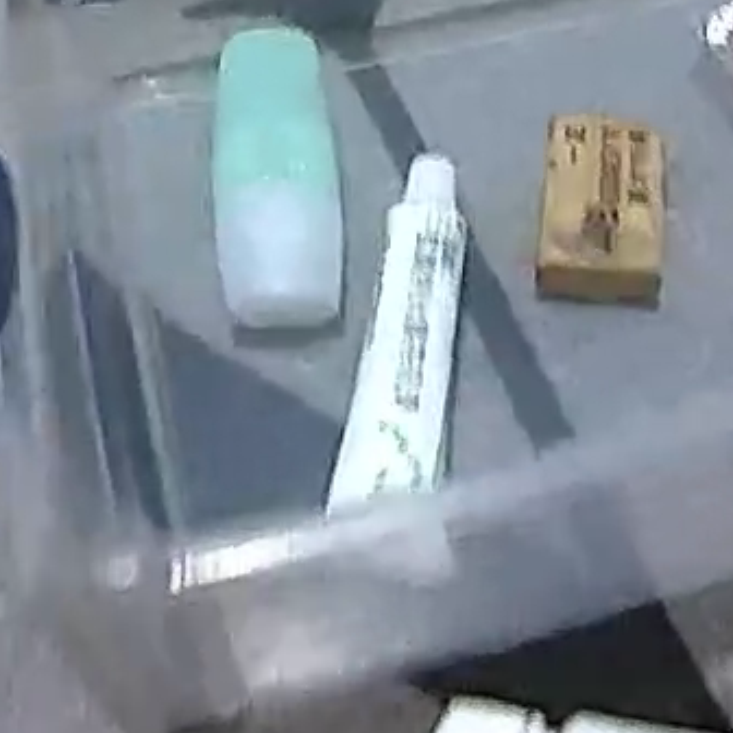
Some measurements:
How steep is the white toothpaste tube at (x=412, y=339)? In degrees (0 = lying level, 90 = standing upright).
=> 2 degrees
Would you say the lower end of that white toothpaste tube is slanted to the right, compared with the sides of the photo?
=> No
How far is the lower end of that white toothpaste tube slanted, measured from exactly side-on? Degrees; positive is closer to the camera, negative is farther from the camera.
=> 30
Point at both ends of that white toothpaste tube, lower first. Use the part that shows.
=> (x=384, y=522) and (x=438, y=155)
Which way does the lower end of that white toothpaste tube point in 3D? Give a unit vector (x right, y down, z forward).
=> (-0.14, 0.87, -0.47)
